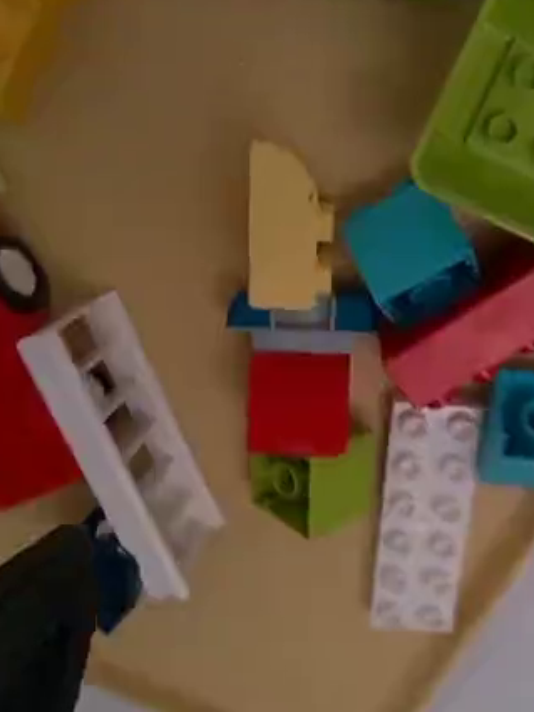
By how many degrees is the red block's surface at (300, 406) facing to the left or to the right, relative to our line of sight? 4 degrees left.
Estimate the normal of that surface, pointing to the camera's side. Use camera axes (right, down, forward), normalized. x=-0.12, y=-0.16, z=-0.98
